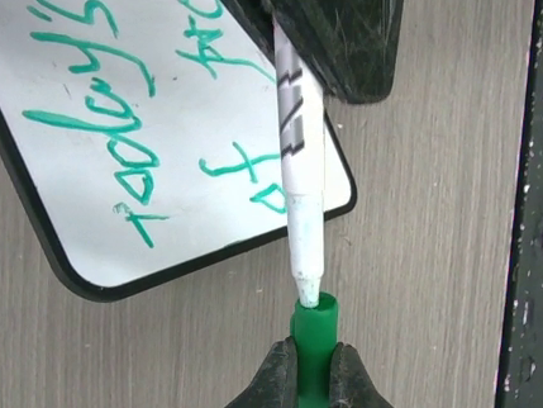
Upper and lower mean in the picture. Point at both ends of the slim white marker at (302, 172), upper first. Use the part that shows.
(293, 23) and (310, 307)

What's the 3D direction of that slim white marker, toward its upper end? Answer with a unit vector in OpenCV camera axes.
(-0.08, -0.96, -0.25)

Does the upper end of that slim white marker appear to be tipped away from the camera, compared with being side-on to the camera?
No.

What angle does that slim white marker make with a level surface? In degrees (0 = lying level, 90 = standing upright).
21 degrees.

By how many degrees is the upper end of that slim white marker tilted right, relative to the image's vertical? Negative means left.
-4

